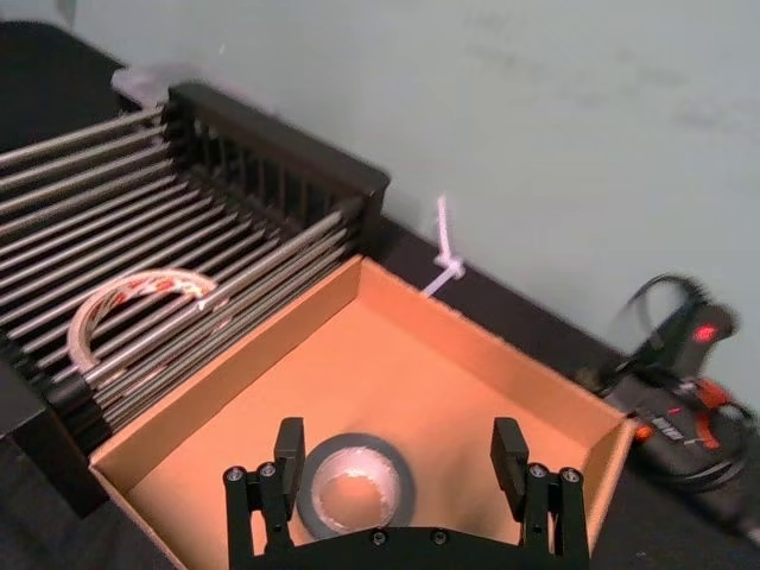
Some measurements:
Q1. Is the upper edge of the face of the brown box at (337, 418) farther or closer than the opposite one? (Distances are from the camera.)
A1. farther

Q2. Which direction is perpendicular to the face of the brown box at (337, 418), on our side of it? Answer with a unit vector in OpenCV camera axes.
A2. (0.12, -0.71, -0.69)

